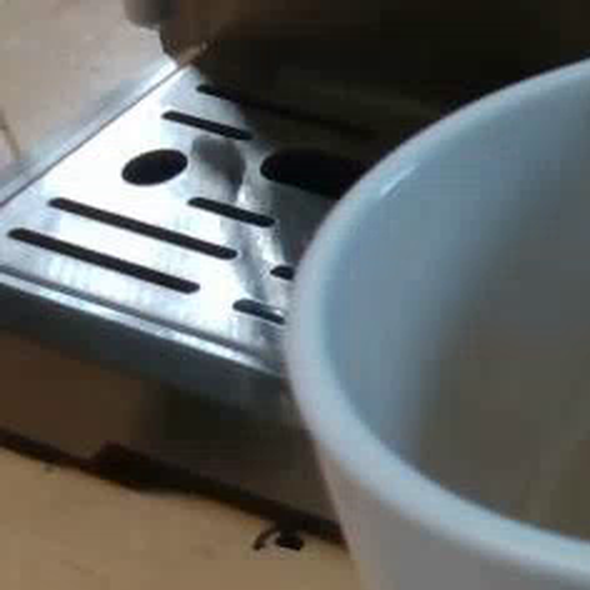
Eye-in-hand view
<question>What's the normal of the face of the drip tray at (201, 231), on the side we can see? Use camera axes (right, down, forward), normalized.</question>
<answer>x=-0.25, y=-0.77, z=-0.58</answer>
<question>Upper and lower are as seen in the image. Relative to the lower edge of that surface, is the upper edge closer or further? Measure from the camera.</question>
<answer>Further.</answer>
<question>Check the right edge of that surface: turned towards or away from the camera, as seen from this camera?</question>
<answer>Towards.</answer>
